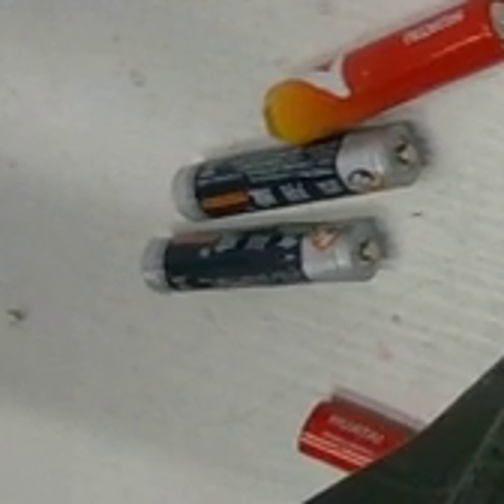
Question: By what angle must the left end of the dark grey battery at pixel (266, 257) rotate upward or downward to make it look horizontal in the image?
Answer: turn it upward by 5 degrees

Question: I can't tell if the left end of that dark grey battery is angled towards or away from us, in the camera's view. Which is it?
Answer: away from us

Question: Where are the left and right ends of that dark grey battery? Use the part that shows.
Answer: (144, 268) and (380, 246)

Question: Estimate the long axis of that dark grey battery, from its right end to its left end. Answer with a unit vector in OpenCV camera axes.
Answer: (-0.78, 0.07, 0.62)

